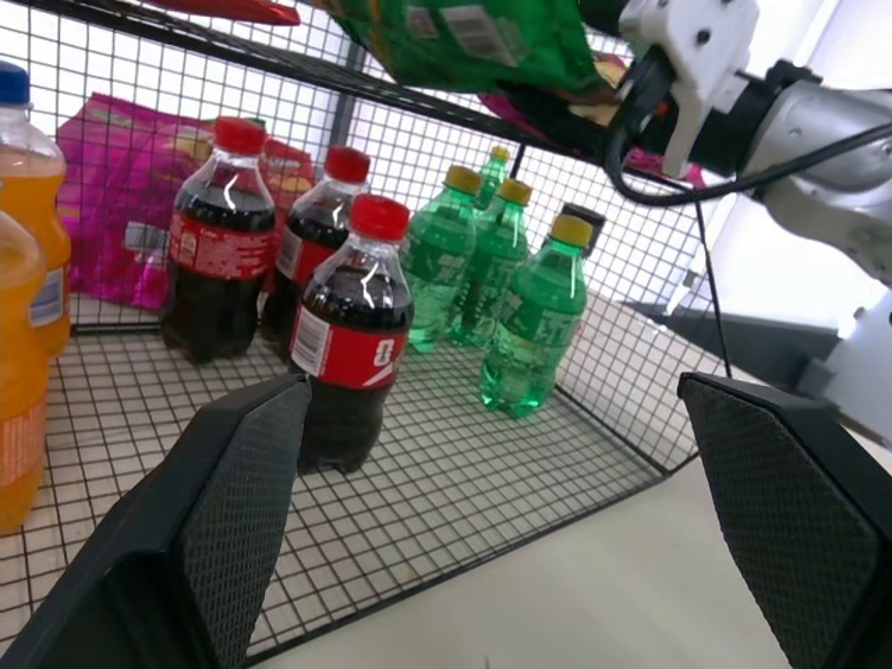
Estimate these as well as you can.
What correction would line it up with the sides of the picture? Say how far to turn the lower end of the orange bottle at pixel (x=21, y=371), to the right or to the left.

Turn it left by 1 degree

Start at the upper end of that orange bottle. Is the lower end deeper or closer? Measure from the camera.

Deeper

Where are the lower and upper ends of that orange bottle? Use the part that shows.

(x=23, y=531) and (x=18, y=214)

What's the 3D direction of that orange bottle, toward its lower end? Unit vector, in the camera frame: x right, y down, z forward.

x=-0.22, y=0.93, z=0.29

